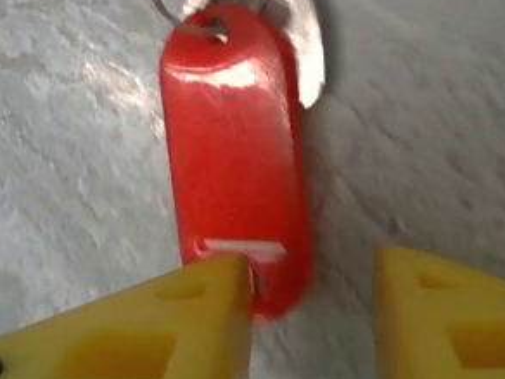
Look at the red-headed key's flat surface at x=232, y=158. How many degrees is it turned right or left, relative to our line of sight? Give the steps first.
Normal (right, down, forward): (-0.32, 0.30, -0.90)
Result: 21° left.
